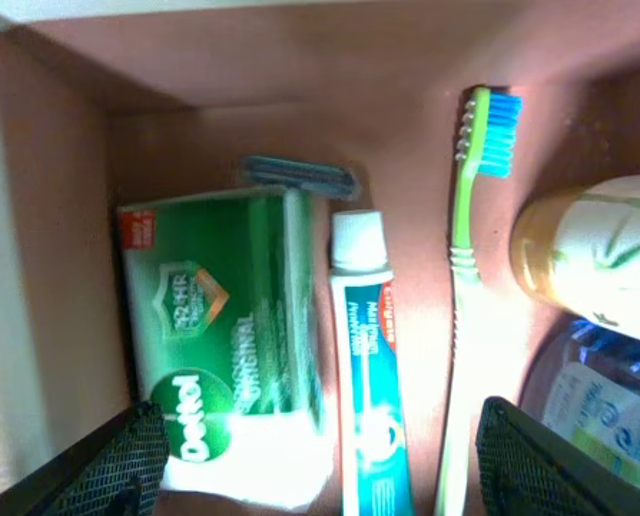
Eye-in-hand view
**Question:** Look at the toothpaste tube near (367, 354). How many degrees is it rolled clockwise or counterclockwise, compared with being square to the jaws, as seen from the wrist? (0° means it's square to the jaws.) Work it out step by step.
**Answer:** Ends: upper (356, 211); lower (379, 515)
Axis, lower to upper (right, down, forward): (-0.09, -0.99, -0.09)
Fingers: (-0.02, -0.44, 0.90)
Result: CCW by 6°.

